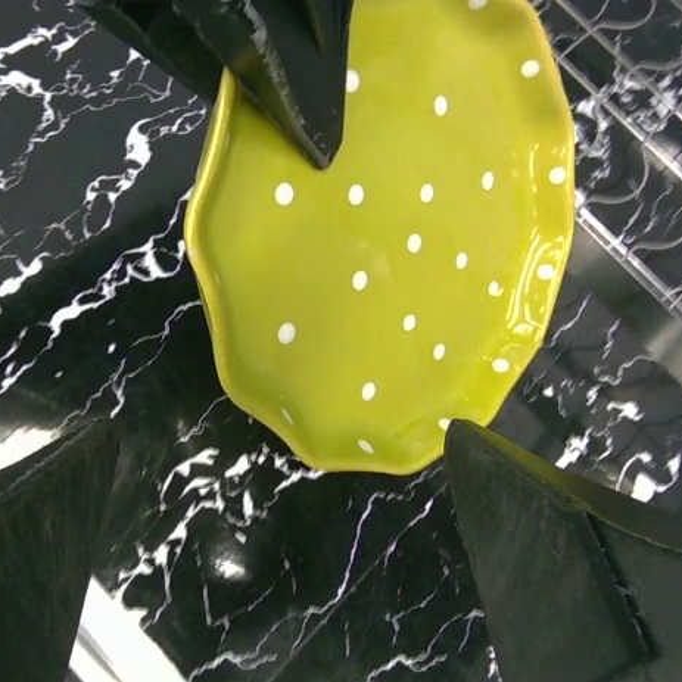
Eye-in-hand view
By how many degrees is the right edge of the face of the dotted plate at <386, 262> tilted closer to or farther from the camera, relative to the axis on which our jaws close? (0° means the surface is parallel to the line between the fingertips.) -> farther by 34 degrees
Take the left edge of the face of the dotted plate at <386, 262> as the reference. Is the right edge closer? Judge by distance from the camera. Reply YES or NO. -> NO
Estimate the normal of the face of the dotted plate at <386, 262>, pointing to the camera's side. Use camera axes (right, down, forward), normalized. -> [0.63, 0.19, -0.75]
